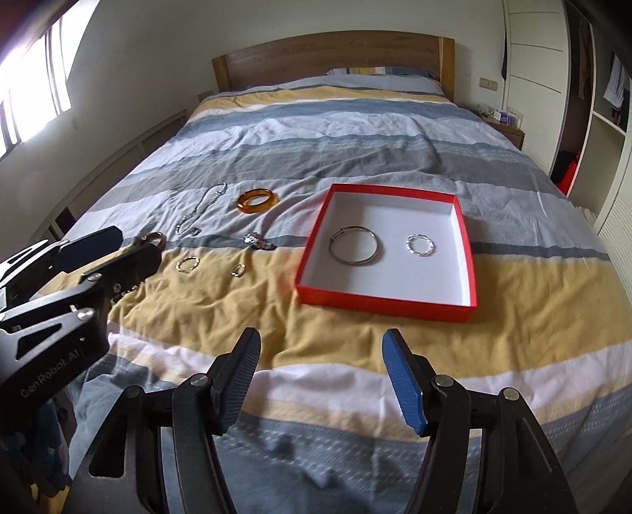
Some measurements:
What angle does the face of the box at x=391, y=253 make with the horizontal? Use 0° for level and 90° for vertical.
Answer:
2 degrees.
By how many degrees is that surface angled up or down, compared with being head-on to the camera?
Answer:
41 degrees up.
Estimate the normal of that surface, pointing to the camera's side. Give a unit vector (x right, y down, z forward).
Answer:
x=-0.13, y=-0.64, z=-0.75
